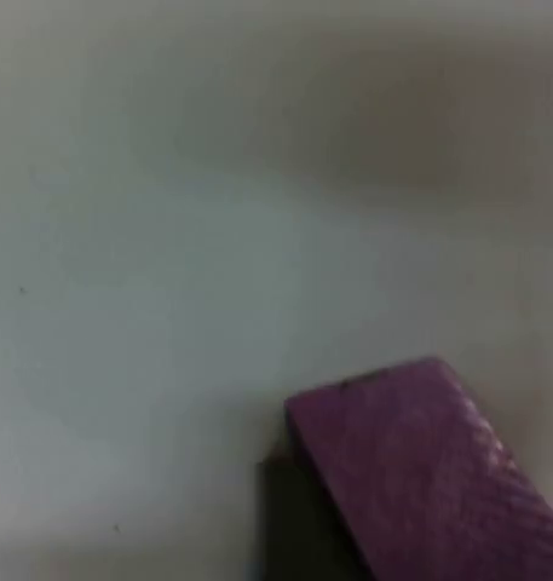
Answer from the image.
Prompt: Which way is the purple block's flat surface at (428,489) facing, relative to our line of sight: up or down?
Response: up

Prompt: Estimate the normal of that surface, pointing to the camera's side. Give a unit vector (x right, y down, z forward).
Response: x=-0.10, y=-0.67, z=-0.74

